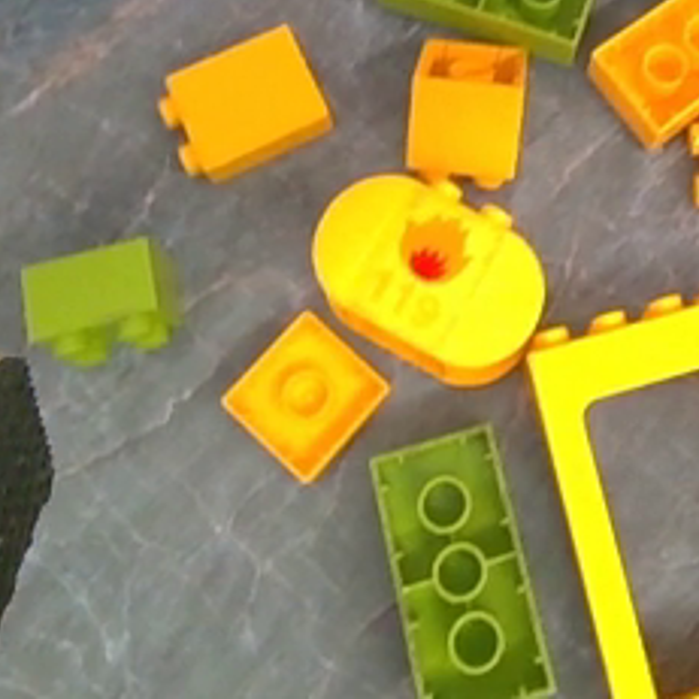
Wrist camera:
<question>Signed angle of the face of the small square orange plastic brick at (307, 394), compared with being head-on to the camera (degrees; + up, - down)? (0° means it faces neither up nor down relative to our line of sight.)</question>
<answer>6</answer>
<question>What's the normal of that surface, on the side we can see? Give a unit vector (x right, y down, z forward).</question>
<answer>(-0.04, -0.13, -0.99)</answer>
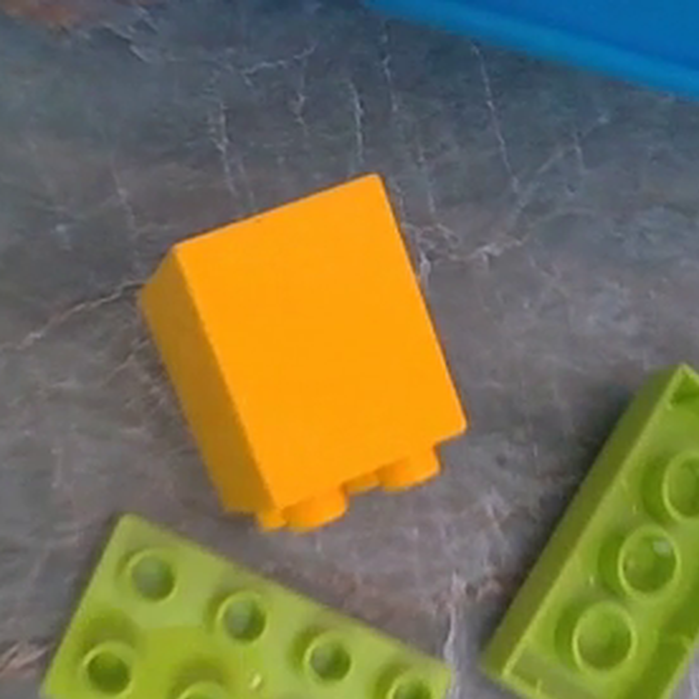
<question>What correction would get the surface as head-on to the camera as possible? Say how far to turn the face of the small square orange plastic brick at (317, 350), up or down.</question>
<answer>Turn it 10 degrees down</answer>
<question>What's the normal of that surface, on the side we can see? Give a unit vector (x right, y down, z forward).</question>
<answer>(0.32, -0.16, -0.93)</answer>
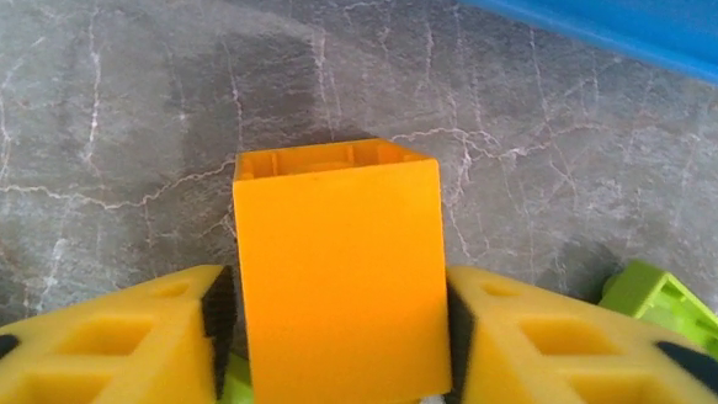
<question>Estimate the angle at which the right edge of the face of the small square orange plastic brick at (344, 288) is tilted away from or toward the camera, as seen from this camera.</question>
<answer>10 degrees away</answer>
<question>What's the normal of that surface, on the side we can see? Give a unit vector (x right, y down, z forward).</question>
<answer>(0.19, 0.20, -0.96)</answer>
